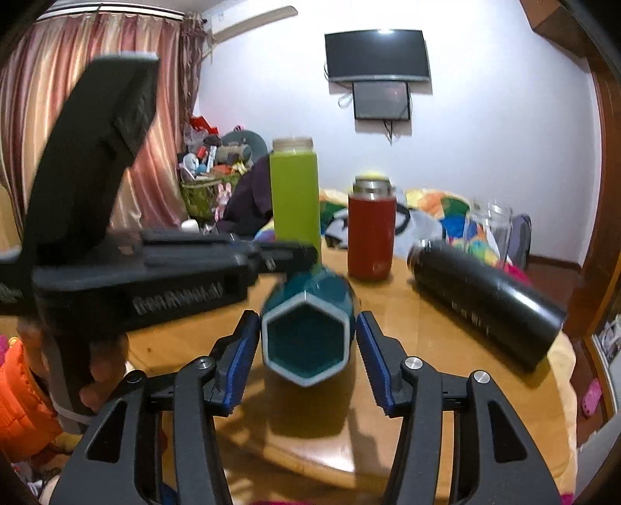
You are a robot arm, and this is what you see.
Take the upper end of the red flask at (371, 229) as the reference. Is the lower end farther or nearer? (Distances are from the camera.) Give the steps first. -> Ends: lower (369, 280); upper (371, 178)
Axis, upper to lower (right, down, forward): [0.05, 0.95, 0.31]
Result: farther
